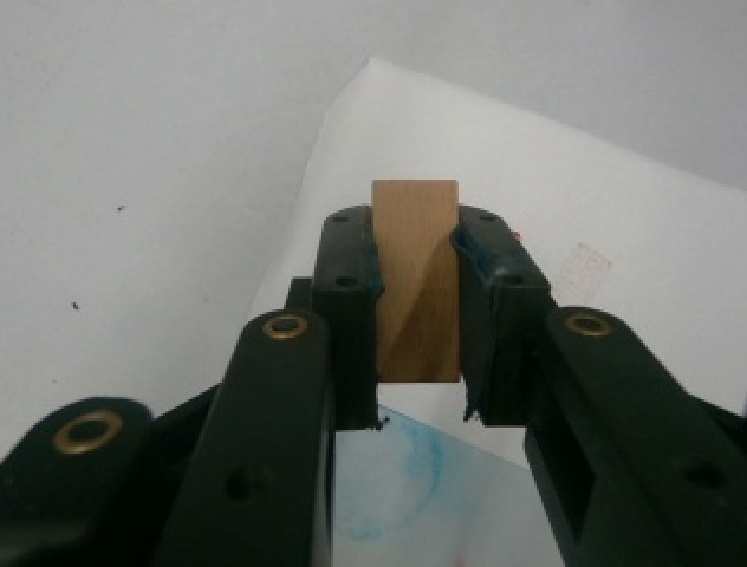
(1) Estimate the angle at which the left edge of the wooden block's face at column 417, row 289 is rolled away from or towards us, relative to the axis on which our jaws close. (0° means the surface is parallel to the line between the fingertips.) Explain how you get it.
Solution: Normal (right, down, forward): x=0.01, y=0.06, z=-1.00
Line between the fingertips: x=1.00, y=0.00, z=-0.02
Result: Towards us by 1 degree
